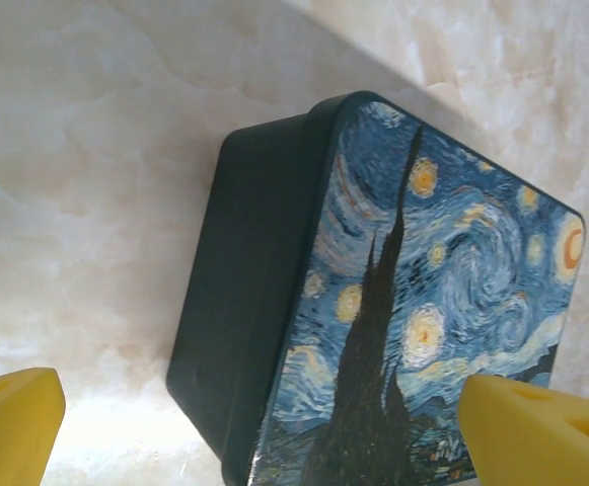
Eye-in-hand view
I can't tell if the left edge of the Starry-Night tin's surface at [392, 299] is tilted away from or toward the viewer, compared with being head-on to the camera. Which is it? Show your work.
Normal (right, down, forward): [0.59, 0.13, -0.80]
Result: Toward
